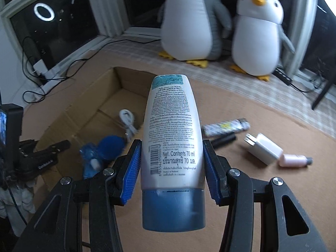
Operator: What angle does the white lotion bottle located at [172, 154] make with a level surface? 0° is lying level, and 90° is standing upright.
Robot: 7°
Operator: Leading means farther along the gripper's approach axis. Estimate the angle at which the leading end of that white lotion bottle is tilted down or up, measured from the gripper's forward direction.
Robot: up by 41°
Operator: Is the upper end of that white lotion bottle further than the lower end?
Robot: yes
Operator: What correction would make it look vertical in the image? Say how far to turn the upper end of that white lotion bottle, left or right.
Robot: turn it right by 1°
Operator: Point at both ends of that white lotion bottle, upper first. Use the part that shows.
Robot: [171, 74] and [173, 232]
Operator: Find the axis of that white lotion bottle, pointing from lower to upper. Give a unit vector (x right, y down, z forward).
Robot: (0.00, -0.90, 0.44)
